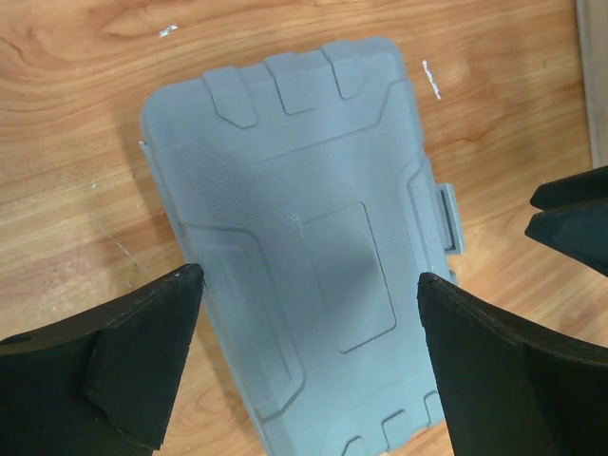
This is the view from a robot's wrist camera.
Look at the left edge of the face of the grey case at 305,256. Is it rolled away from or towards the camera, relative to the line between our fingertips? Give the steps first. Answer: Normal (right, down, forward): x=0.32, y=0.09, z=-0.94
Line between the fingertips: x=1.00, y=0.02, z=-0.02
Result: towards
